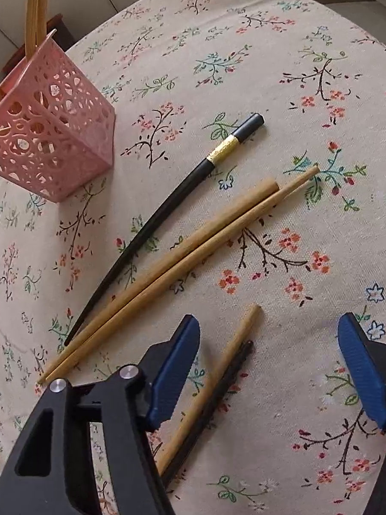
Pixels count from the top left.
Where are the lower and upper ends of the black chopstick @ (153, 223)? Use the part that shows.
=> (65, 346) and (262, 116)
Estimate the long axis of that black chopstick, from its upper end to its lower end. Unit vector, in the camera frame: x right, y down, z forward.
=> (-0.67, 0.72, 0.17)
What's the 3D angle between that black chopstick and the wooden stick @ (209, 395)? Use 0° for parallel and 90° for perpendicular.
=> 15°
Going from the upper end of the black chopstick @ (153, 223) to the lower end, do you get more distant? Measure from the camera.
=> Yes
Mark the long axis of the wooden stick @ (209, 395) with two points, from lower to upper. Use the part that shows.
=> (157, 480) and (261, 307)
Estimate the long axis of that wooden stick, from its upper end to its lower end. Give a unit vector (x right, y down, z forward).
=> (-0.50, 0.87, 0.04)
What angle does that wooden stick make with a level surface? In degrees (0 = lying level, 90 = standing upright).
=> 0°
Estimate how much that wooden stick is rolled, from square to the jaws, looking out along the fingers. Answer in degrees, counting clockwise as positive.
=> 31
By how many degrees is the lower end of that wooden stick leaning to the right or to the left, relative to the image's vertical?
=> Left by 31°
